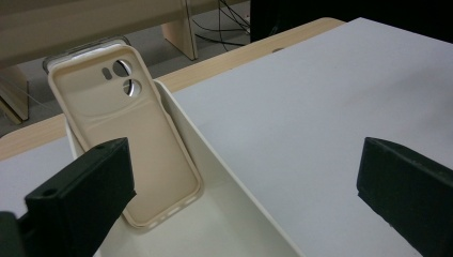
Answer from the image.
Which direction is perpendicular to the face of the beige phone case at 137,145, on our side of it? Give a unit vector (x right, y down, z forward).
x=0.37, y=-0.01, z=-0.93
